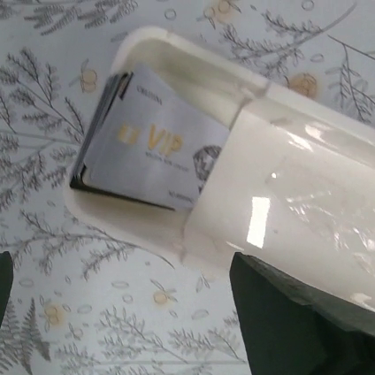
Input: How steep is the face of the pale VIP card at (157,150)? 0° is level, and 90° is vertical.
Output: 47 deg.
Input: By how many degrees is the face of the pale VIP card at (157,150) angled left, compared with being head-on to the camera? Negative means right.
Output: -43
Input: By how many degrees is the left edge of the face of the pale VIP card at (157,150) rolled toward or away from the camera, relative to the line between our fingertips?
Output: 36 deg toward.
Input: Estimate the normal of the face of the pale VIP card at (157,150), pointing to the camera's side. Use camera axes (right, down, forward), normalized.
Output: x=0.69, y=0.38, z=-0.61
